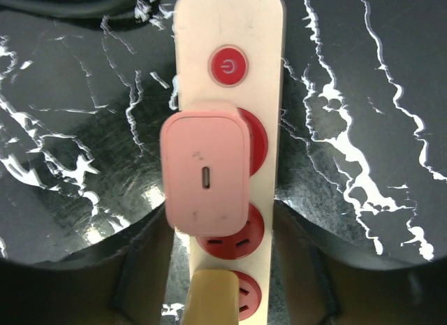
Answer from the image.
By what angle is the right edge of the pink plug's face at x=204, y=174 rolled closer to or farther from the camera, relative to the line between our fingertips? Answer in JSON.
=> {"direction": "farther", "degrees": 1}
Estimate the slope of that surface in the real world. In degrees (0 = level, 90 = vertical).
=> 3 degrees
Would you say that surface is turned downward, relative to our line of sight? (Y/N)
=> Y
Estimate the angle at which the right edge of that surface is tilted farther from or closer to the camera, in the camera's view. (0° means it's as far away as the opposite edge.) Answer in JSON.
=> {"direction": "closer", "degrees": 4}
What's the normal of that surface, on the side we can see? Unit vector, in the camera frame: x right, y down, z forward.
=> [0.00, 0.30, -0.95]
